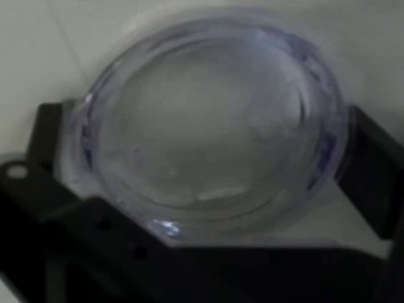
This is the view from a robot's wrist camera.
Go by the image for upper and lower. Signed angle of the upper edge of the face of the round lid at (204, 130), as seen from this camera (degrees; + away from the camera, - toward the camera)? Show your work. Normal (right, down, forward): x=0.18, y=0.54, z=-0.82
Result: -31
